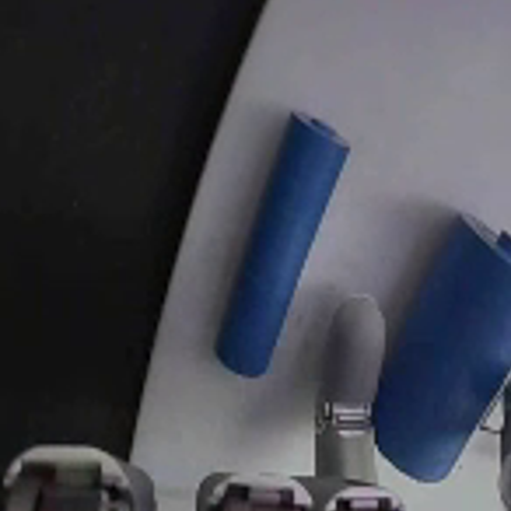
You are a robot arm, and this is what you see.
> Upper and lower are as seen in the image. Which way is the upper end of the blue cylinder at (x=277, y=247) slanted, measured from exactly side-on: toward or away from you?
Toward
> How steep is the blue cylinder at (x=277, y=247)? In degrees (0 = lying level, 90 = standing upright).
1 degree
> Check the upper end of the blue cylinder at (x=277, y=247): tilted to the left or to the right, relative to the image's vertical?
Right
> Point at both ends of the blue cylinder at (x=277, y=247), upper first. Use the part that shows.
(x=323, y=123) and (x=237, y=373)
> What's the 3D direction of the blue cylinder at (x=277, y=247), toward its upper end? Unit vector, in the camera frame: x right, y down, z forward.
(0.35, -0.88, -0.33)
